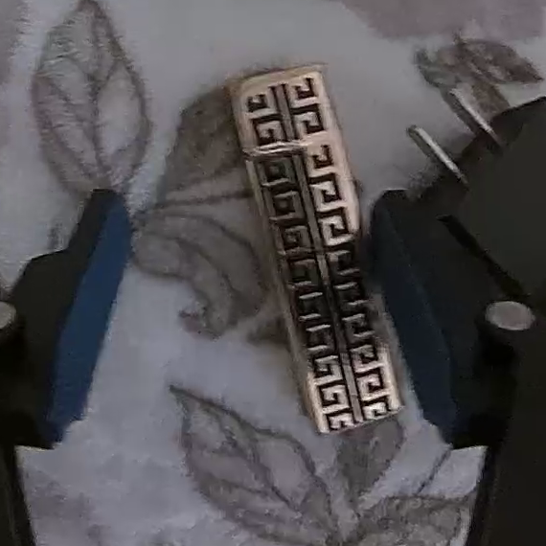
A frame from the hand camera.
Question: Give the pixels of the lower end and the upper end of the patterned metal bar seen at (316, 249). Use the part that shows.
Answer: (360, 426) and (271, 71)

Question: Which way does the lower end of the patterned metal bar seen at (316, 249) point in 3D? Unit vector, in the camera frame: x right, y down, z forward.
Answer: [0.24, 0.95, 0.22]

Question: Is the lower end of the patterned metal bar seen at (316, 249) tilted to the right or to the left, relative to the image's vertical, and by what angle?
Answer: 14 degrees right

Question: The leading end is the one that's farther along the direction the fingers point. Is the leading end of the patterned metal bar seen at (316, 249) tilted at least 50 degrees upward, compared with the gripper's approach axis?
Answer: Yes

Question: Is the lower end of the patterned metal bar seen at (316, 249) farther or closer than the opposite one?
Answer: Farther

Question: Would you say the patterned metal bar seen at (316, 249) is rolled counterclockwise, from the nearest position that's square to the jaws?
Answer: Yes

